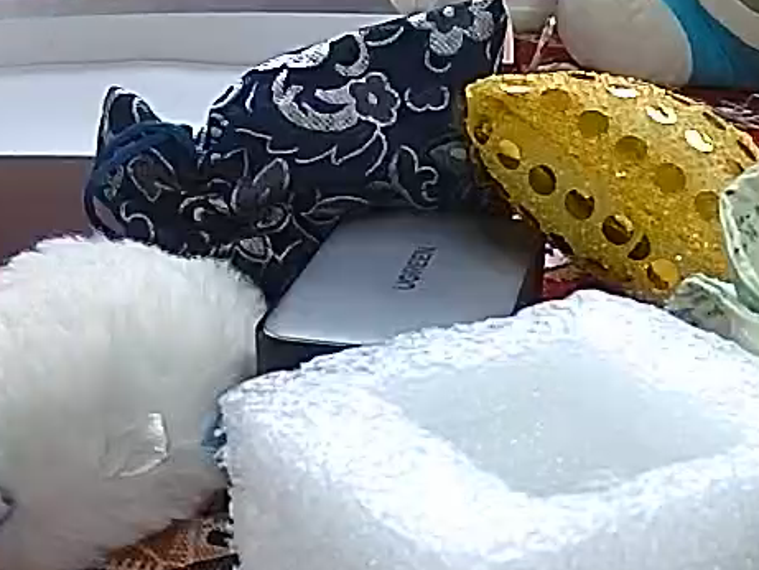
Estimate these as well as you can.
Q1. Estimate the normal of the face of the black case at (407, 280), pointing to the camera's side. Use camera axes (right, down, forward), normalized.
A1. x=0.01, y=-0.91, z=-0.41

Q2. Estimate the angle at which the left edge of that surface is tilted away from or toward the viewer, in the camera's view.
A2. toward by 3°

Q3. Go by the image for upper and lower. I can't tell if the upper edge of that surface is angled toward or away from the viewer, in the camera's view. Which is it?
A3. away

